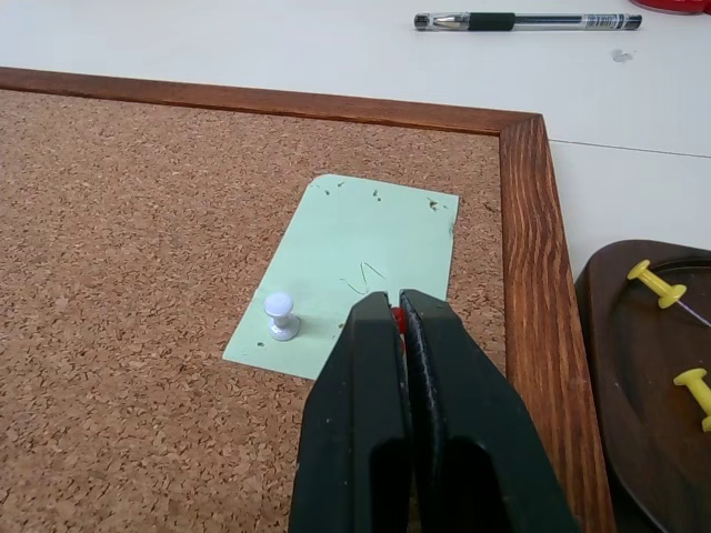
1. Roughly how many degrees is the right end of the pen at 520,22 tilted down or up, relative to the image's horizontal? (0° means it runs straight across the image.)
0°
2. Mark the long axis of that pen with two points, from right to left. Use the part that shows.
641,22 and 414,22
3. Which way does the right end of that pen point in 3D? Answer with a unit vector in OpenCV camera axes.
(1.00, -0.02, 0.03)
